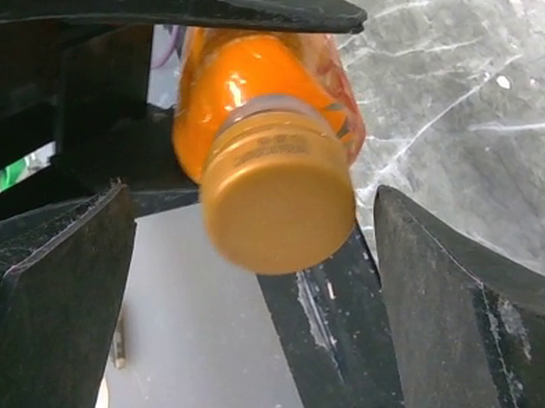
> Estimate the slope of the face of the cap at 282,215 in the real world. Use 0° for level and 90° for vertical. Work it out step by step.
Normal (right, down, forward): (0.08, 0.63, -0.77)
Up: (-0.73, 0.12, -0.67)
Result: 58 deg
